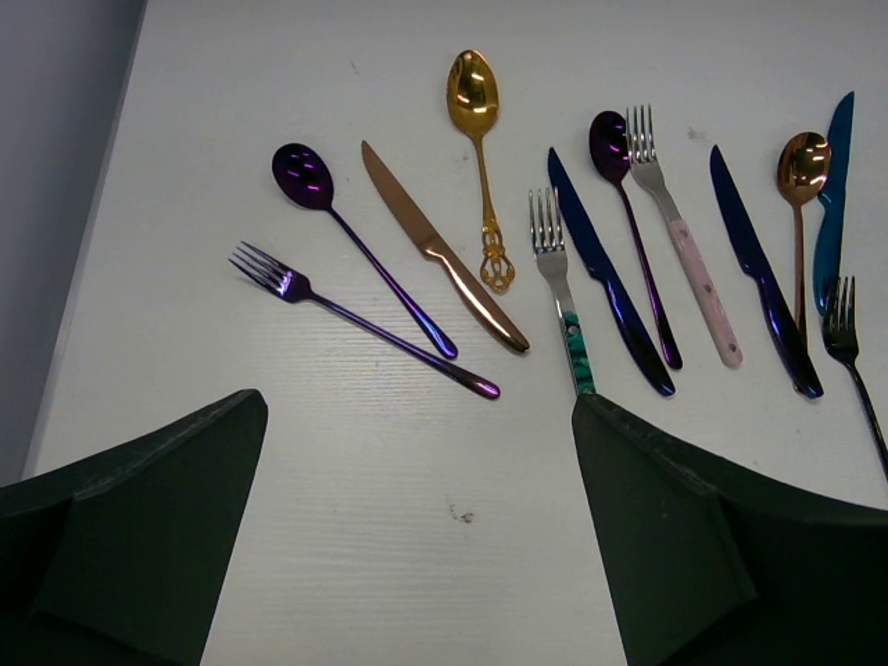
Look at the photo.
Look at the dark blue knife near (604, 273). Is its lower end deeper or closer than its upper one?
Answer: closer
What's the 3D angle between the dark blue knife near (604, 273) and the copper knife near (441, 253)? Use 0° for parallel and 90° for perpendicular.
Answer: 17°
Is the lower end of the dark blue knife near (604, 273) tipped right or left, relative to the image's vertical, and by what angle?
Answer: 26° right
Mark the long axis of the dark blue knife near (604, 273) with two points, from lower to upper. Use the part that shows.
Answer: (665, 397) and (544, 152)
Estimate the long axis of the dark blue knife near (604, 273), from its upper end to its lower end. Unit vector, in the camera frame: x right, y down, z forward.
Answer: (0.33, 0.89, -0.31)
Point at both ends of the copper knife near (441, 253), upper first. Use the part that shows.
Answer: (355, 148) and (522, 353)
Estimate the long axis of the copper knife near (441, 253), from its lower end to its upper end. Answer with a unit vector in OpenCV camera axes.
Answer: (-0.59, -0.76, 0.27)
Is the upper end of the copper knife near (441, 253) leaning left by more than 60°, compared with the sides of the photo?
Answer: no
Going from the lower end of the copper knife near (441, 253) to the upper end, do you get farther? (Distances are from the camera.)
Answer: yes
